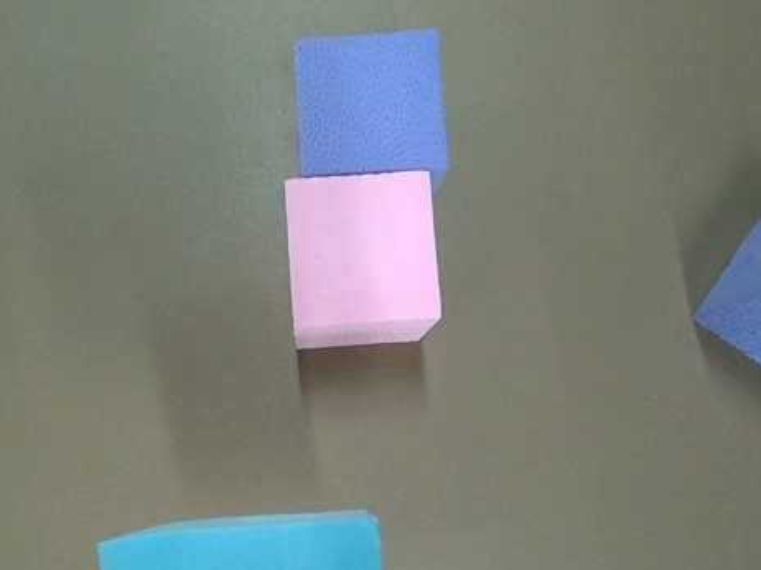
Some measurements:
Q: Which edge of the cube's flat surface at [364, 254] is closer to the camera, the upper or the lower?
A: the lower edge
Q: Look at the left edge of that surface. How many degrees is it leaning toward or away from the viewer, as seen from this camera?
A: 4 degrees toward the viewer
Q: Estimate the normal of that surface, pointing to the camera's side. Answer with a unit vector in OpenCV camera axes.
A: x=0.10, y=-0.24, z=-0.97
